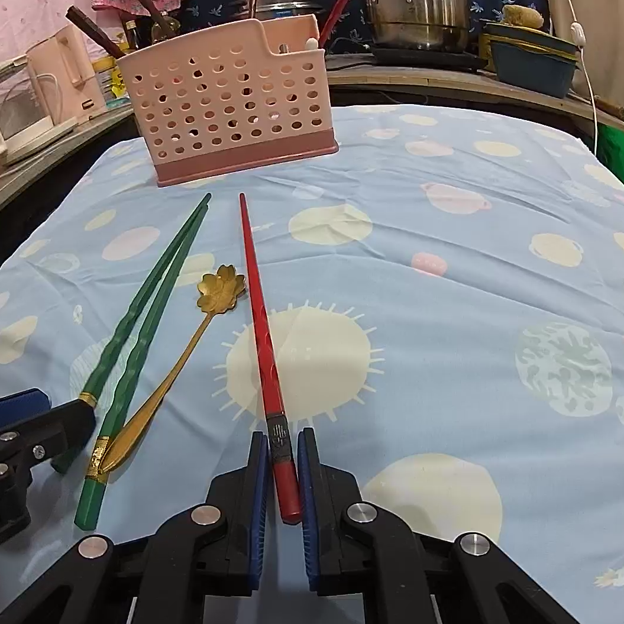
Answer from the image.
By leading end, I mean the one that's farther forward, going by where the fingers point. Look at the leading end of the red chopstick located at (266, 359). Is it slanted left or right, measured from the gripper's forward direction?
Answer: Left
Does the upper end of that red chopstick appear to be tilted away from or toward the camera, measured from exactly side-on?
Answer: Away
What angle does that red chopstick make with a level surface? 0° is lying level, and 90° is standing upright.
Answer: 1°
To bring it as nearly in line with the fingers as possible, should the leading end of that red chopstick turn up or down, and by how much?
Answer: Turn it down by 33°
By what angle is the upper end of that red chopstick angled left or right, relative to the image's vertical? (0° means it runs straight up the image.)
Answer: Left by 9°
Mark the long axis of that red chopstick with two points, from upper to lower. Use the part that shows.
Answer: (241, 193) and (294, 524)
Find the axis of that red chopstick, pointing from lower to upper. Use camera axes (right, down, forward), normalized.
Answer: [-0.20, -0.65, 0.73]
